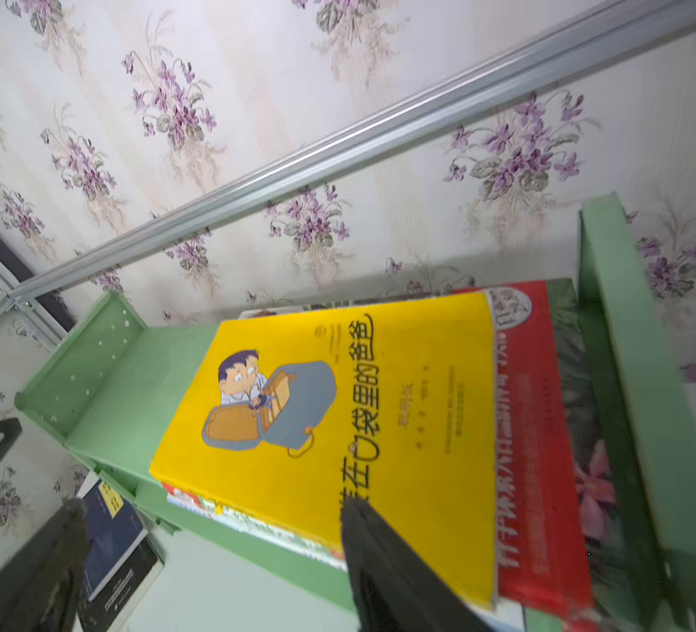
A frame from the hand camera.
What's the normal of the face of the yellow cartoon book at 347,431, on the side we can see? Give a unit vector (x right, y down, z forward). (-0.32, -0.65, -0.69)
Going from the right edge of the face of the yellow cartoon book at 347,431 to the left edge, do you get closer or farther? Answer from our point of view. Farther.
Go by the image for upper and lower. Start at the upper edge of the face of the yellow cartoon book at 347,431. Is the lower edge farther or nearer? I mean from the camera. Nearer.
